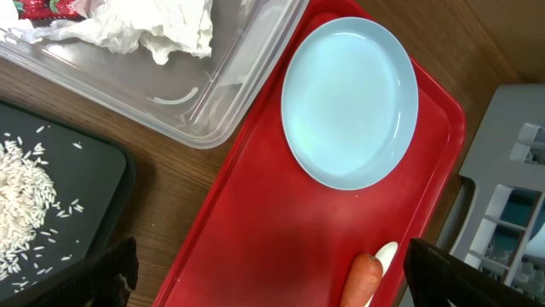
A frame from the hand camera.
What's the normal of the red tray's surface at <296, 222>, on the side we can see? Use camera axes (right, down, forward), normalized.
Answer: [0.39, 0.12, -0.91]
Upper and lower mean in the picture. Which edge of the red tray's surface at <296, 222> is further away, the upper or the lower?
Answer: lower
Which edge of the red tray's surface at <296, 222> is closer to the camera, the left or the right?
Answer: left
